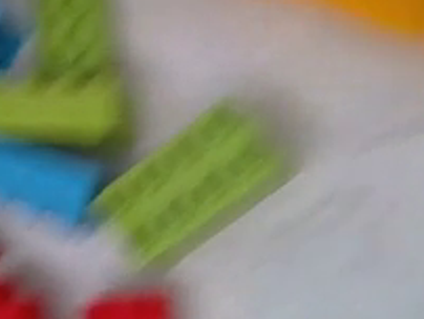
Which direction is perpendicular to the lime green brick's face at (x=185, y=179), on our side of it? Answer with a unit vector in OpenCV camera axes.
[-0.24, -0.12, -0.96]
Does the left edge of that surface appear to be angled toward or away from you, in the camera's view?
away
